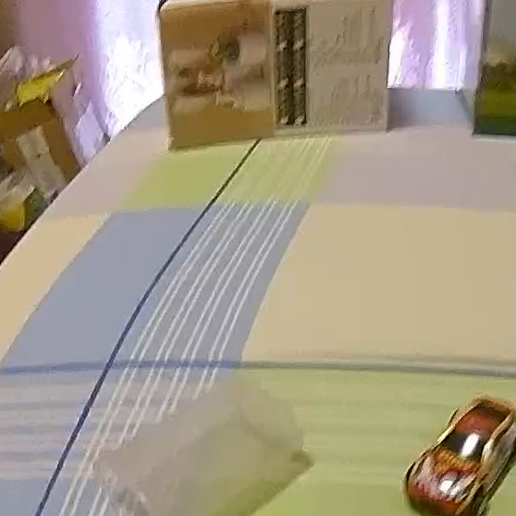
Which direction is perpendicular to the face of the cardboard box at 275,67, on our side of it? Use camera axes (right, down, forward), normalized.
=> [0.00, 0.52, -0.86]
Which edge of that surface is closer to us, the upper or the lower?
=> upper
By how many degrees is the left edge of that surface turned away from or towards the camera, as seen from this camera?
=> away by 1 degree
